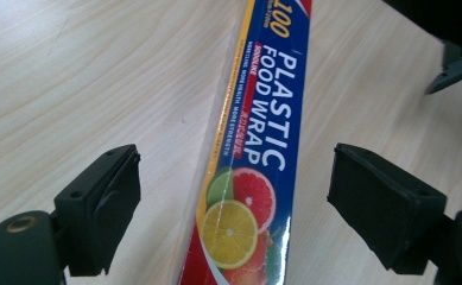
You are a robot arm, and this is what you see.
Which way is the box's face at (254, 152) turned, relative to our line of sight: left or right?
right
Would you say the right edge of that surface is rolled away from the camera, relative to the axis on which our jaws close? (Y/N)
Y
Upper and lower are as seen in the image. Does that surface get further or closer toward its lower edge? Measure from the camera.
closer
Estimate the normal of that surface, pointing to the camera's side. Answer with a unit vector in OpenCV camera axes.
(0.30, -0.34, -0.89)
